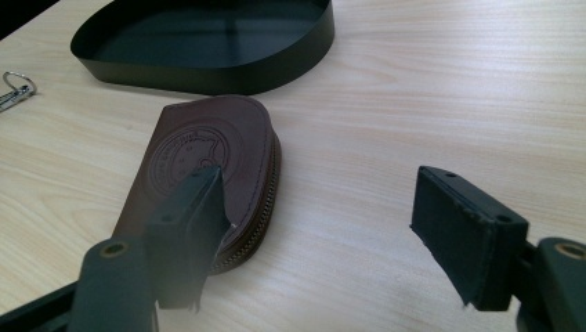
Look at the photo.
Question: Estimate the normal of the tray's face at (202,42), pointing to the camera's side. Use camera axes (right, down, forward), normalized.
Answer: (-0.23, -0.56, -0.79)

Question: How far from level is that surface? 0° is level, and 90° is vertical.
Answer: 1 degree

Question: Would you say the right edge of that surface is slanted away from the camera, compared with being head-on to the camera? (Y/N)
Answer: N

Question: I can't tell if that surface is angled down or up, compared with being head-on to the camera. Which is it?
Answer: up

